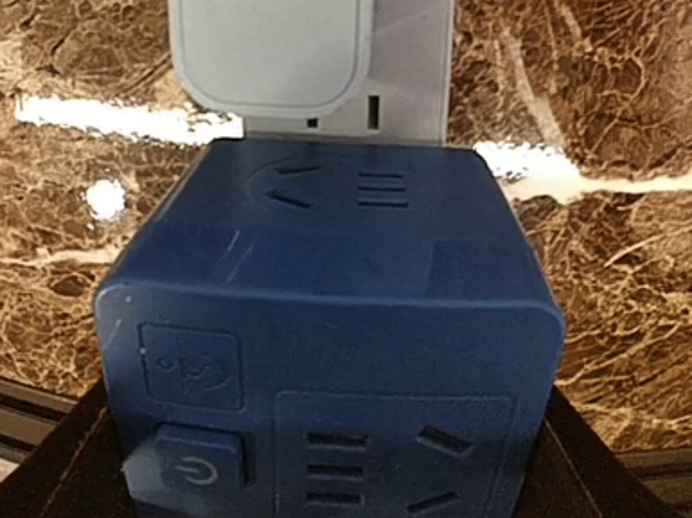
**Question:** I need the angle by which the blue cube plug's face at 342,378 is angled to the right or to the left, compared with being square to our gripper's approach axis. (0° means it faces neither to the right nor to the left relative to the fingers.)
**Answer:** left by 4°

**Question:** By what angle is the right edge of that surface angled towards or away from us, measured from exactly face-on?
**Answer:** towards by 3°

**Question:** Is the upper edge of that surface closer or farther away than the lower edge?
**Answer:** closer

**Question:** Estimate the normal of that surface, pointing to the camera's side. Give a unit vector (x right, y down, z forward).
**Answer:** [-0.04, 0.45, -0.89]

